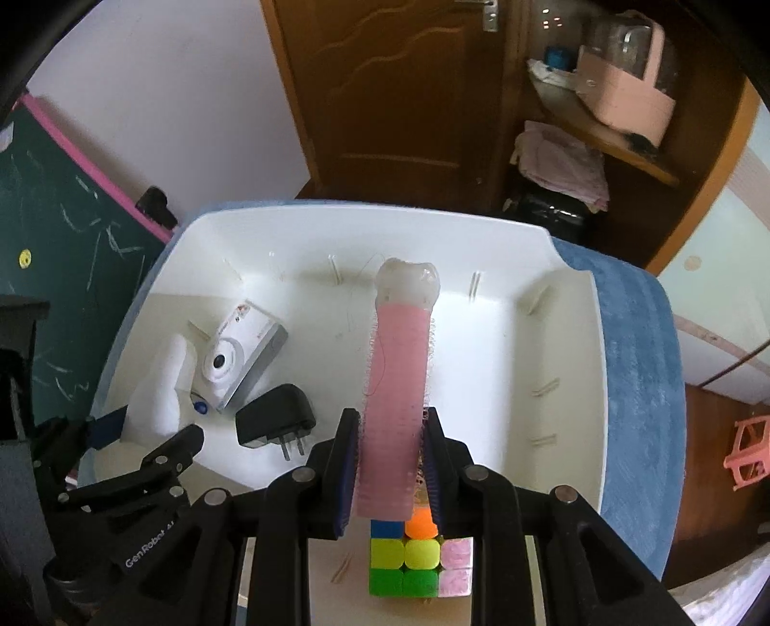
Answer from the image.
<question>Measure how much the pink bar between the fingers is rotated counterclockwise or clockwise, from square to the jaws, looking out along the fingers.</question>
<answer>CW by 7 degrees</answer>
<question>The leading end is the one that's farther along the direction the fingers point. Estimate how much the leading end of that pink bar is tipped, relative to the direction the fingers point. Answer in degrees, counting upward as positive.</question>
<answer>60</answer>
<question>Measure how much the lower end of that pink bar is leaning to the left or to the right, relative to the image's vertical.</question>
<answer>left by 7 degrees</answer>
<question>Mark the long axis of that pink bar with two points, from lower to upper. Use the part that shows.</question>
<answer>(378, 520) and (403, 304)</answer>
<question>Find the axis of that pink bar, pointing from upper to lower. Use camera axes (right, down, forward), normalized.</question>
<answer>(-0.12, 0.93, -0.34)</answer>
